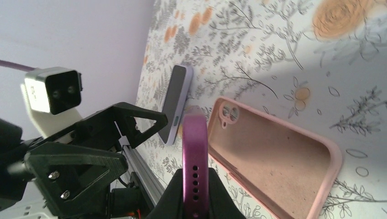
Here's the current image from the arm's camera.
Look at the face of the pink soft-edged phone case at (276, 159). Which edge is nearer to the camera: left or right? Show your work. Normal (right, down, forward): (-0.85, -0.14, -0.50)
Result: Right
